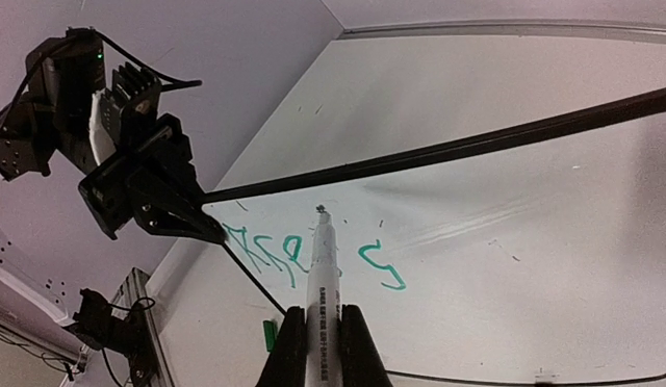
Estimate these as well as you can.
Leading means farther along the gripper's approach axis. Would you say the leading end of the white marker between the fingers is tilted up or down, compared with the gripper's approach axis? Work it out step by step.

Ends: upper <324, 206>; lower <322, 386>
Axis, lower to upper (right, down, forward): x=-0.02, y=-0.39, z=0.92
Fingers: x=-0.02, y=-0.58, z=0.82
Result: Down.

